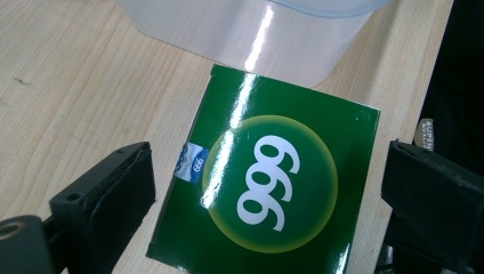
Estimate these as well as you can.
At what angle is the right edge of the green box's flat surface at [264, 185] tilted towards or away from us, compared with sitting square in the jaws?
Towards us by 2 deg.
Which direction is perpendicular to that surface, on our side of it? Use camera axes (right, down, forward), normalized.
x=-0.03, y=-0.18, z=-0.98
